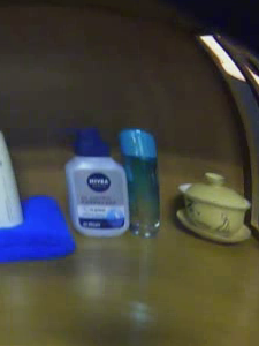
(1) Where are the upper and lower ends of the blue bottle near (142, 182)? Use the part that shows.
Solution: (130, 128) and (147, 237)
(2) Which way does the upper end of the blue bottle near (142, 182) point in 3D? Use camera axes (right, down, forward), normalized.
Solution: x=-0.04, y=-0.96, z=-0.26
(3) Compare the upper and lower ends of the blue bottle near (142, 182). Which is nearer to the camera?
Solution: The upper end.
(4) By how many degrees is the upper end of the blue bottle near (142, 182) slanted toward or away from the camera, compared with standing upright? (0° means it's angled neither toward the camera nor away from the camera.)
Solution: 0 deg.
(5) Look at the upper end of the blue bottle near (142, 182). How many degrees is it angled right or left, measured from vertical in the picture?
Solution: Left by 9 deg.
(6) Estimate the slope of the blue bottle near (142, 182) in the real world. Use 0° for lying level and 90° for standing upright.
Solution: 87 deg.
